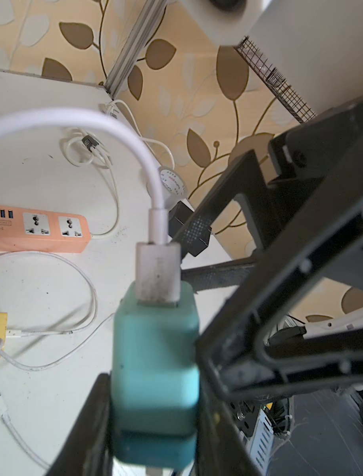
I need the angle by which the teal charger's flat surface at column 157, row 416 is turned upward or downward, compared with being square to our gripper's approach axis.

25 deg upward

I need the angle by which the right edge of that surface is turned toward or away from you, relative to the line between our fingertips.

2 deg toward me

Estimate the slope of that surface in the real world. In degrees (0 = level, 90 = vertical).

54 deg

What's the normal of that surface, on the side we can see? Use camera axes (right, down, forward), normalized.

(0.07, 0.04, -1.00)

